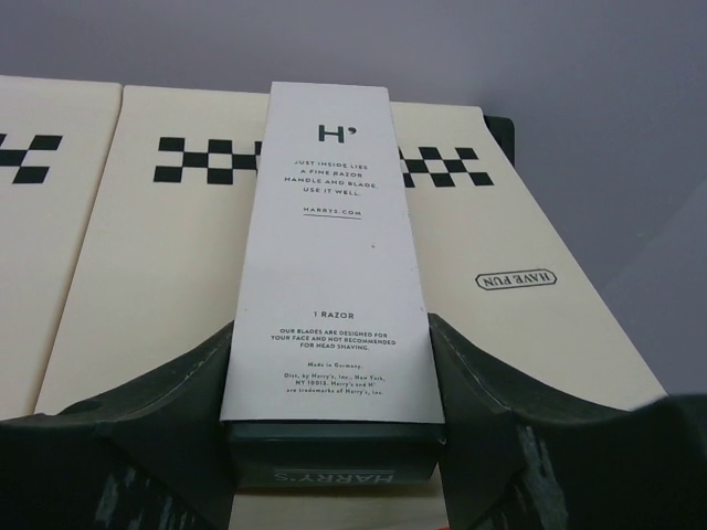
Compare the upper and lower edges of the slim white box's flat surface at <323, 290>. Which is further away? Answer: Upper.
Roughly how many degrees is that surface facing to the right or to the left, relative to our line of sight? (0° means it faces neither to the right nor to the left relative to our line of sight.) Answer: Right by 5°.
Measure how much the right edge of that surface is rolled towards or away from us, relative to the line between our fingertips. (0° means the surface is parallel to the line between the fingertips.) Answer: Away by 8°.
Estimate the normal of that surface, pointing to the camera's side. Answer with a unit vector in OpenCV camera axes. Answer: [0.13, -0.65, -0.75]
